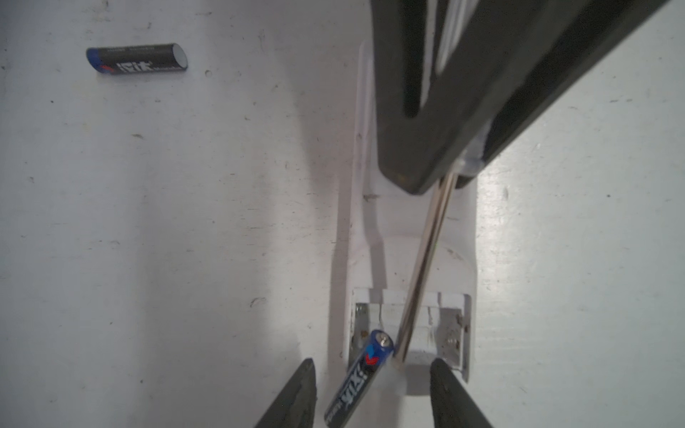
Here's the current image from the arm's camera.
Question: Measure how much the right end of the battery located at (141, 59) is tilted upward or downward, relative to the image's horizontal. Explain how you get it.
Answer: Ends: right (186, 56); left (89, 62)
Result: Upward by 3 deg

